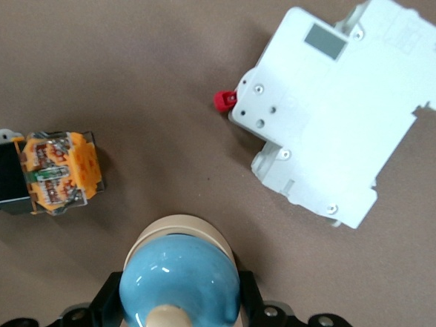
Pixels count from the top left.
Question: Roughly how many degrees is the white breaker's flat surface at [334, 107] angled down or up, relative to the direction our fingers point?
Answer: 4° down.

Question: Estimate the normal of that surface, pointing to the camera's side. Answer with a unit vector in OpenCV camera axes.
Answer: [0.01, 0.13, -0.99]

